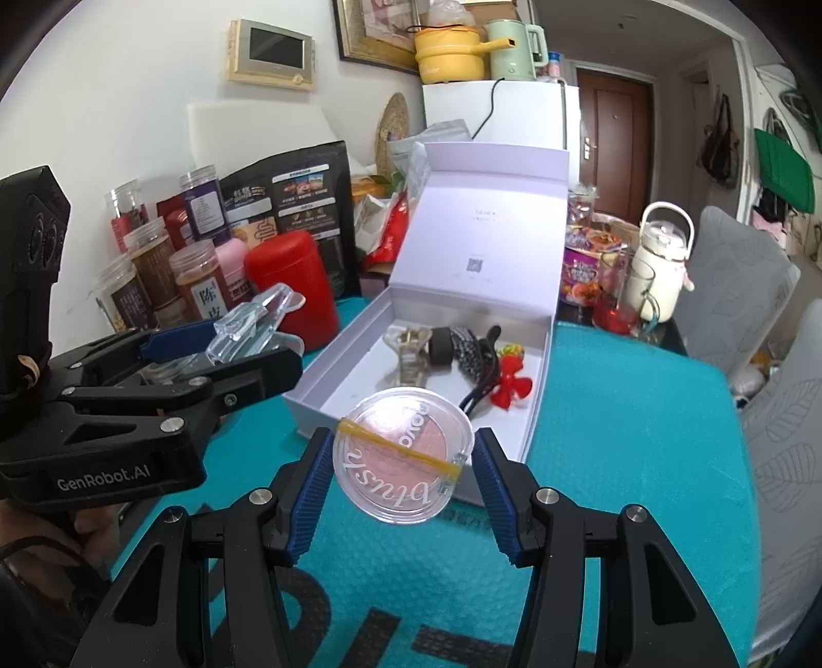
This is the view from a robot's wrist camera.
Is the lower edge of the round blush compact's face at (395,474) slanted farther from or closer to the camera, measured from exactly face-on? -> Closer.
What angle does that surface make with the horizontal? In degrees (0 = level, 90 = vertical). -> 16°.
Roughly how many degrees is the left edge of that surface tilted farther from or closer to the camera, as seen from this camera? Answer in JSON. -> {"direction": "none", "degrees": 0}
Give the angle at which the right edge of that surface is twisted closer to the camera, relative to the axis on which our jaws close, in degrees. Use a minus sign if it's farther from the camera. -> -1
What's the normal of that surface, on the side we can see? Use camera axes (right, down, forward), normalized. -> (0.04, -0.64, -0.77)
